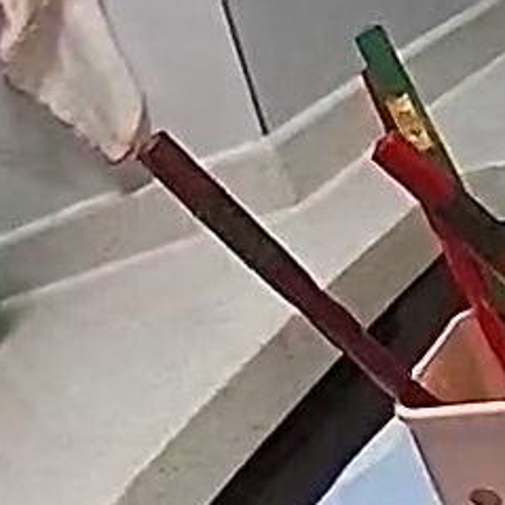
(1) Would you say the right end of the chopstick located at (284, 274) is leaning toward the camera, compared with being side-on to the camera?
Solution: no
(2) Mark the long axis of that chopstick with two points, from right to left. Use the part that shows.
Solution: (425, 407) and (147, 140)
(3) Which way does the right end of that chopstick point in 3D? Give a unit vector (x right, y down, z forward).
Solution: [0.71, 0.65, 0.28]
